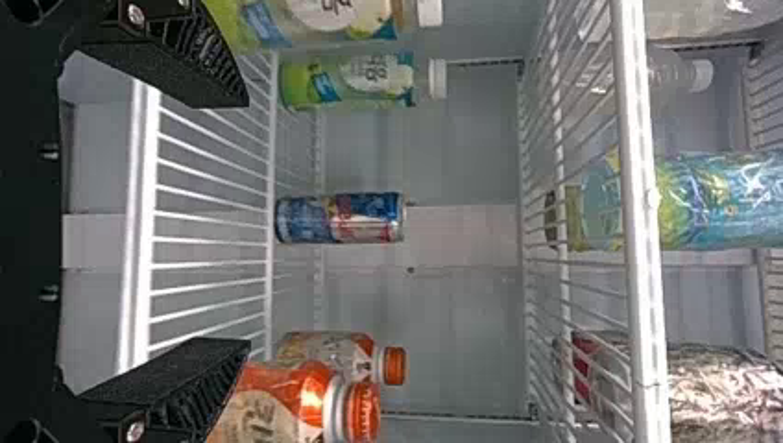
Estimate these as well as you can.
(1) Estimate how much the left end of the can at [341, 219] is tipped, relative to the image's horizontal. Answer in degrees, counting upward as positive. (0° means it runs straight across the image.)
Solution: -2
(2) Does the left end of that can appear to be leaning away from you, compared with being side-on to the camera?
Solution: Yes
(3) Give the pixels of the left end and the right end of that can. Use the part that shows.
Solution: [275, 222] and [404, 217]
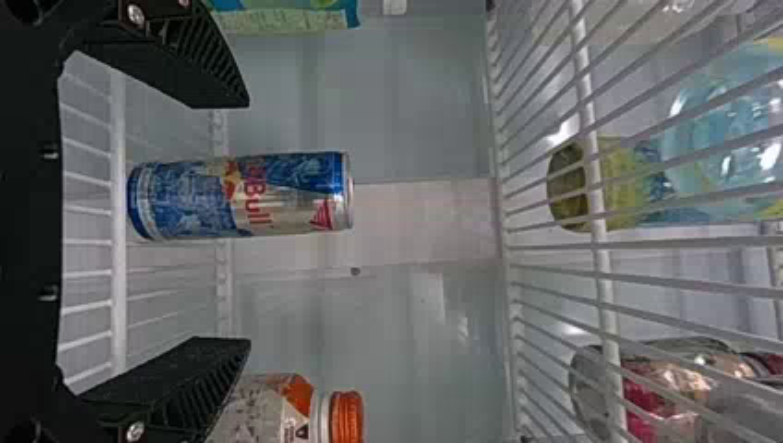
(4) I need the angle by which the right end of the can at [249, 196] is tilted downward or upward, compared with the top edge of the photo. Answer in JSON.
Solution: {"direction": "up", "degrees": 1}
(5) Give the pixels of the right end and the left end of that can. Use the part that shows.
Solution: [352, 195] and [128, 198]
